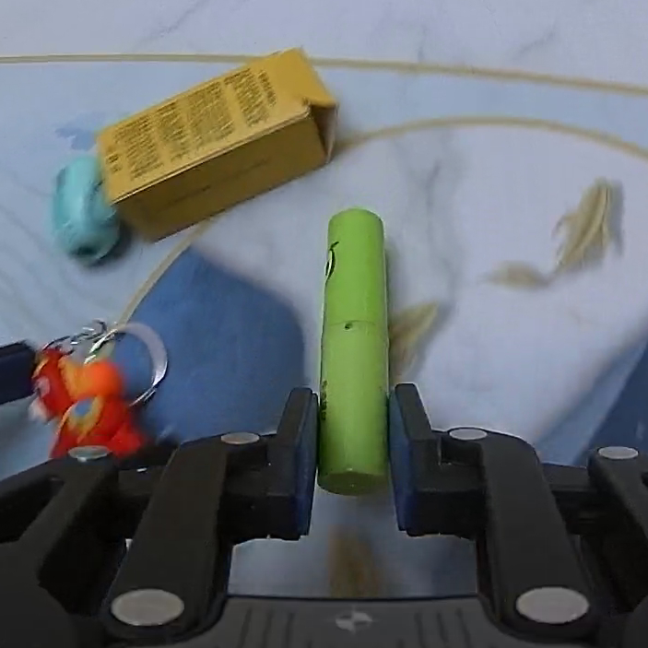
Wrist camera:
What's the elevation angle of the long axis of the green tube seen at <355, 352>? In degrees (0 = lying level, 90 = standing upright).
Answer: 19 degrees.
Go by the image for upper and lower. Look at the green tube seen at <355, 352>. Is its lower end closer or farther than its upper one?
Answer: Closer.
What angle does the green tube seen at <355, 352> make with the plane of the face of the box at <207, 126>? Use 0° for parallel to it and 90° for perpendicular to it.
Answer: 20 degrees.
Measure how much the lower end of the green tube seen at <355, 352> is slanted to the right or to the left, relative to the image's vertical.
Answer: Left by 1 degree.
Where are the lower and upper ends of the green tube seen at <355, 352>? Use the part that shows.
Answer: <353, 494> and <356, 208>
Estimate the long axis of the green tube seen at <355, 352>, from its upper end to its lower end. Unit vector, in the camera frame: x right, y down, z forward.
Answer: [-0.04, 0.78, -0.63]
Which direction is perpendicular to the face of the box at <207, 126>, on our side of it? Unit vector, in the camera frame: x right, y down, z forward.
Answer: [-0.21, -0.32, -0.92]
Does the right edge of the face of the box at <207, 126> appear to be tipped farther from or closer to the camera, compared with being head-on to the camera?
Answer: Closer.
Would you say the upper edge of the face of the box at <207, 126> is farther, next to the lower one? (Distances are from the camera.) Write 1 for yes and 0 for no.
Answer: 1
